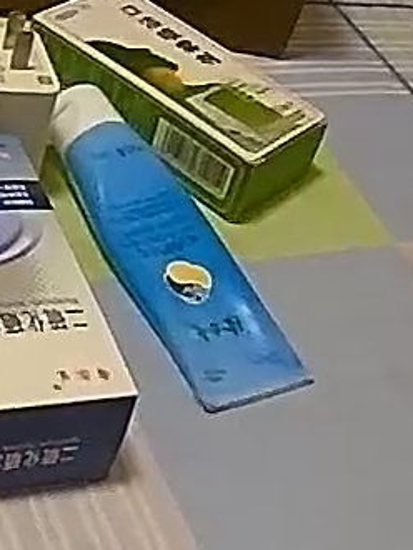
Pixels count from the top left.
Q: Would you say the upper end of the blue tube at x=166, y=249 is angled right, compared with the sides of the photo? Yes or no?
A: No.
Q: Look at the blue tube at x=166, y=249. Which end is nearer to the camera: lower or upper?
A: Lower.
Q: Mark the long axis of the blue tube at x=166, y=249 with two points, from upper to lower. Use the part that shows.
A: x=60, y=93 and x=267, y=409
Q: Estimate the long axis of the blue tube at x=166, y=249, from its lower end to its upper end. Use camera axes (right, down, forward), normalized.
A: x=-0.52, y=-0.79, z=0.32
